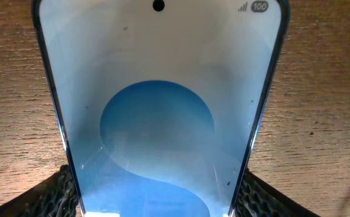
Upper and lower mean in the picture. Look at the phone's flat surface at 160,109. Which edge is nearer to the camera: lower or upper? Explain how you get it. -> Normal (right, down, forward): (0.05, 0.45, -0.89)
Result: Upper.
